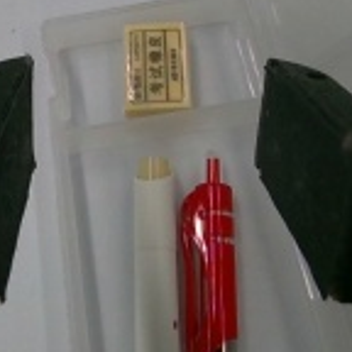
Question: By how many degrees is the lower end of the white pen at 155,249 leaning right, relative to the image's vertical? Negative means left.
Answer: 1

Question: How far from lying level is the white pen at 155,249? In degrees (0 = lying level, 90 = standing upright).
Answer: 5°.

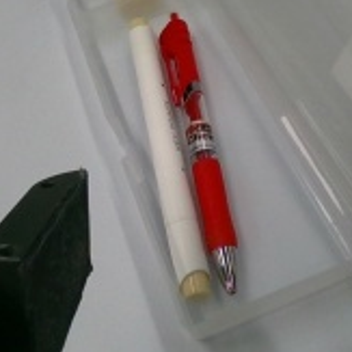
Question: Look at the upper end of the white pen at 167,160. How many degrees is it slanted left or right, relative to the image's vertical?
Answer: 12° left.

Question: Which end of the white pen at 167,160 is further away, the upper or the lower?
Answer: The upper end.

